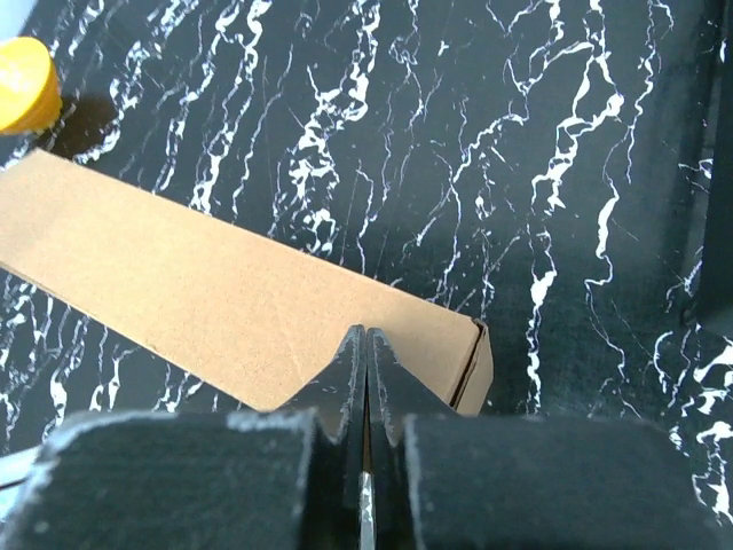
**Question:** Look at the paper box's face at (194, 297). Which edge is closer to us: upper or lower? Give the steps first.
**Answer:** Normal (right, down, forward): (-0.23, -0.45, -0.86)
Result: The lower edge.

